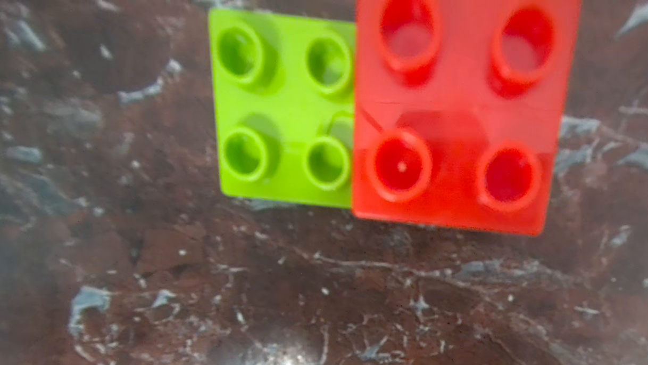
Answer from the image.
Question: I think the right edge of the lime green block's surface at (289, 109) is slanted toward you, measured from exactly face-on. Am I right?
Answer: yes

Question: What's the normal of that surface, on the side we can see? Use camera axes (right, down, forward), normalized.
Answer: x=-0.33, y=0.02, z=-0.94

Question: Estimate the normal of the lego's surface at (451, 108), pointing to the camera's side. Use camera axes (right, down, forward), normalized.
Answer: x=-0.32, y=0.00, z=-0.95

